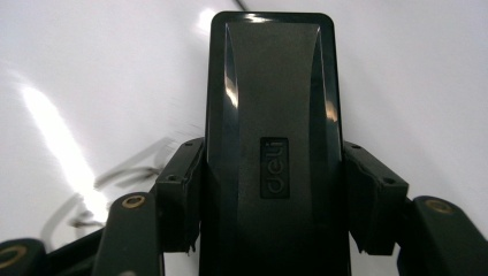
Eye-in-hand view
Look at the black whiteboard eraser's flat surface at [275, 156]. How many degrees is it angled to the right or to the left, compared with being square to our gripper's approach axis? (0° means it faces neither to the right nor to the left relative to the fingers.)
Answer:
2° to the left
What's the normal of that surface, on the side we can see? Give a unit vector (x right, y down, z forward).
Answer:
[-0.01, -0.21, -0.98]
